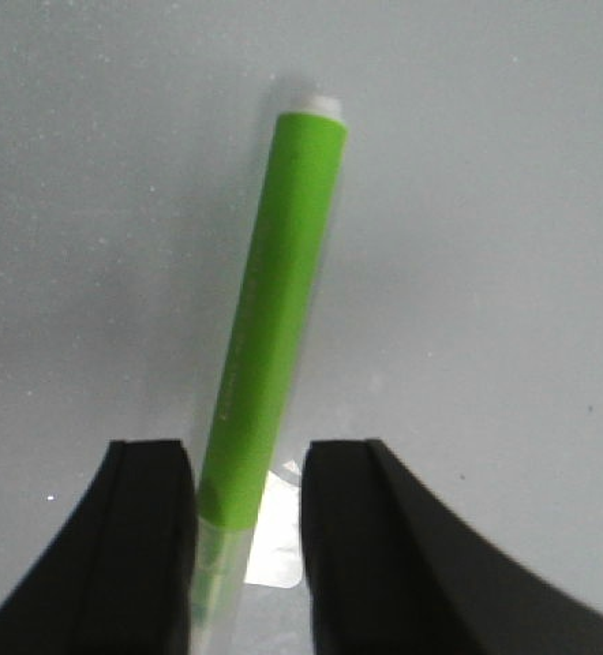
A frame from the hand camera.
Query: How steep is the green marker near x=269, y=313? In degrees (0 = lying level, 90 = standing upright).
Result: 2°
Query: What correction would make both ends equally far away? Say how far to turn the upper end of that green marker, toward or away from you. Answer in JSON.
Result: {"turn": "away", "degrees": 5}
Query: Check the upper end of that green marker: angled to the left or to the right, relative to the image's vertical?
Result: right
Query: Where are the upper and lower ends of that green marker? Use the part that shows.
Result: x=317, y=95 and x=222, y=529
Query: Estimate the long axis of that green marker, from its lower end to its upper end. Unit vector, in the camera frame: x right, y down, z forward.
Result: x=0.22, y=-0.97, z=-0.09
